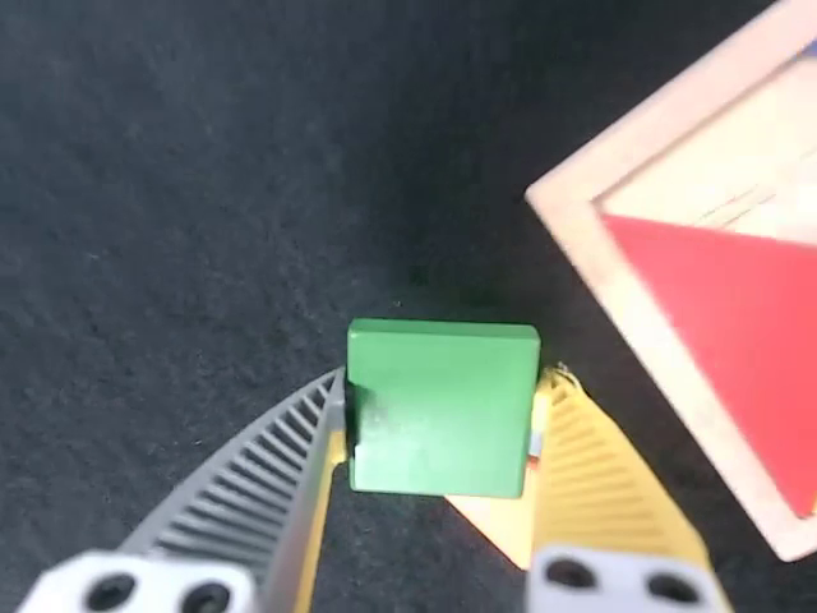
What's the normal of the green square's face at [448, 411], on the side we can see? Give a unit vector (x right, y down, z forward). [-0.07, 0.28, -0.96]
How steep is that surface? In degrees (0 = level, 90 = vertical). 5°
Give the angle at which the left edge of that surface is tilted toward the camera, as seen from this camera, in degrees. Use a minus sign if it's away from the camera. 0
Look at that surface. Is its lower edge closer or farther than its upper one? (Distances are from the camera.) farther
